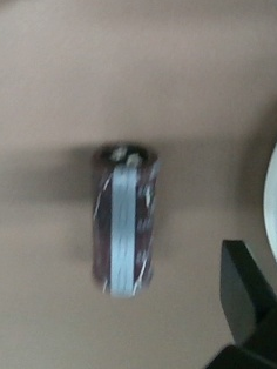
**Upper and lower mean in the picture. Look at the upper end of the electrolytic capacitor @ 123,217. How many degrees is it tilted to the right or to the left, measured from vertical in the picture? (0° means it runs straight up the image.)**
right by 2°

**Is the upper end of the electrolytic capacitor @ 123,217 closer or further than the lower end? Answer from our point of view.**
closer

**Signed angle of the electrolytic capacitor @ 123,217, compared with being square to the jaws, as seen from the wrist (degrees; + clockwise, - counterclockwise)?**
2

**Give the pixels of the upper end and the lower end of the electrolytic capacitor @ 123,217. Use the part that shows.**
125,143 and 121,297

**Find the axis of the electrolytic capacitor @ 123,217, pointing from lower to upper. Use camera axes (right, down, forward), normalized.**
[0.04, -0.90, -0.43]

